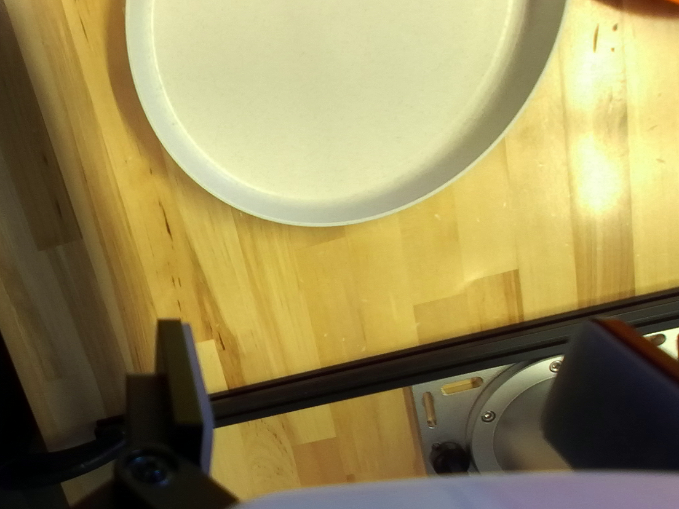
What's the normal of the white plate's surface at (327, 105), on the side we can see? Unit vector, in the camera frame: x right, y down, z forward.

[0.25, 0.22, -0.94]

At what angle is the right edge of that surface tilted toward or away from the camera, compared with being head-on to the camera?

away from the camera by 13°

